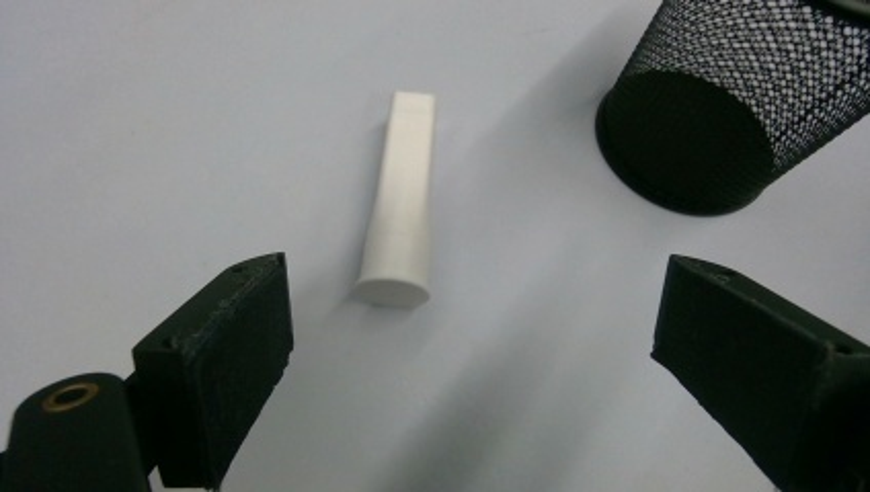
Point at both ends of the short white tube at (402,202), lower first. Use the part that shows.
(389,307) and (415,92)
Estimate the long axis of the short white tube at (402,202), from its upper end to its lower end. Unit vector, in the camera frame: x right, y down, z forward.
x=-0.06, y=0.87, z=-0.49
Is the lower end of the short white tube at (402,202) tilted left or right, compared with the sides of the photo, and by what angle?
7 degrees left
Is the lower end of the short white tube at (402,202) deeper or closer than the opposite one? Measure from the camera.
closer
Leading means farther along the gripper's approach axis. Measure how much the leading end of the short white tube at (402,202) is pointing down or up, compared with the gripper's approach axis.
43 degrees up
